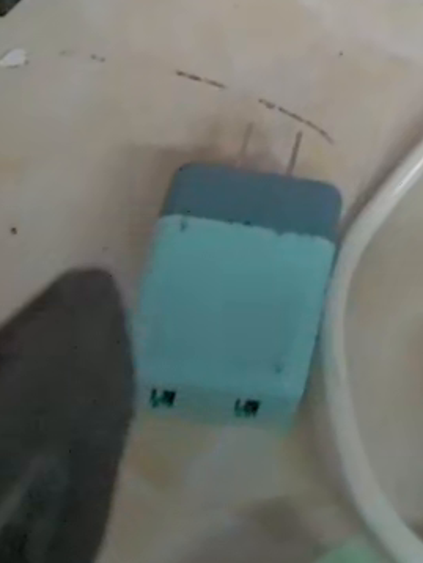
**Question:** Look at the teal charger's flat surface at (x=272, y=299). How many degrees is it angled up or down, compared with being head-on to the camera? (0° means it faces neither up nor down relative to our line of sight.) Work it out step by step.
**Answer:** Normal (right, down, forward): [0.03, -0.33, -0.94]
Result: 18 degrees up

